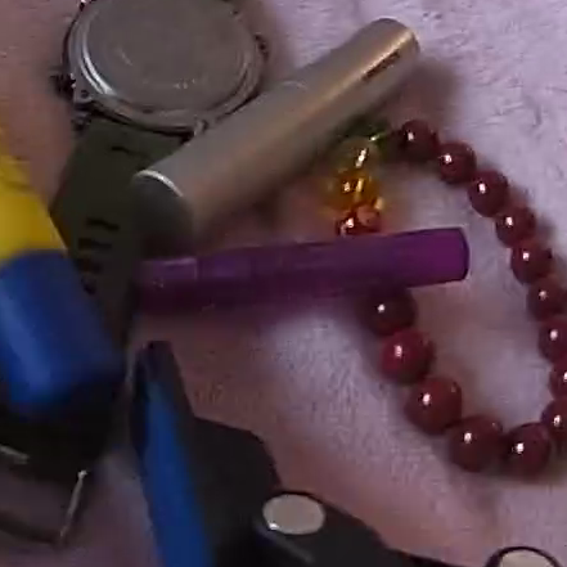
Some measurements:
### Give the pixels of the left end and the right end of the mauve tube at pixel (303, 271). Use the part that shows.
(137, 288) and (469, 251)

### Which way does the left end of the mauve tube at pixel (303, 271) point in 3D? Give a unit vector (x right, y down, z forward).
[-0.98, 0.10, -0.15]

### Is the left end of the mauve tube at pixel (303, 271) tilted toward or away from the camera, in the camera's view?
toward the camera

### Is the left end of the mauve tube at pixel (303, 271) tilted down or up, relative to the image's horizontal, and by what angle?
down by 6°

